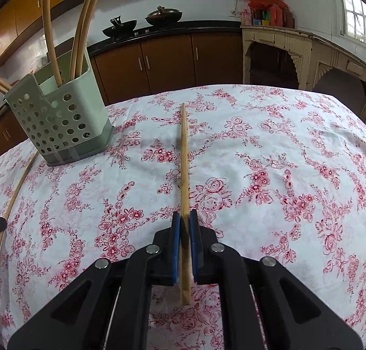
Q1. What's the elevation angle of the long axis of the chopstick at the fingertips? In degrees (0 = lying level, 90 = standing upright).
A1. 1°

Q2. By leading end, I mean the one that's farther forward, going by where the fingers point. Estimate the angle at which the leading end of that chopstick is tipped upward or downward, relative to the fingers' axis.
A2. Upward by 34°

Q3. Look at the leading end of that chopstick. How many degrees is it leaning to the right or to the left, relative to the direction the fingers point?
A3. To the left by 1°

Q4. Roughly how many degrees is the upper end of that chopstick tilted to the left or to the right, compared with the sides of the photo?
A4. 0°

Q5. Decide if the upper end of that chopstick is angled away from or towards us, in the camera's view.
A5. Away from us

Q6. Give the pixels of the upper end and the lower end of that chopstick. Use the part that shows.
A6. (184, 103) and (185, 304)

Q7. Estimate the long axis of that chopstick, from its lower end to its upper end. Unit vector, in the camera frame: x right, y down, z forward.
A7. x=0.00, y=-0.75, z=0.66

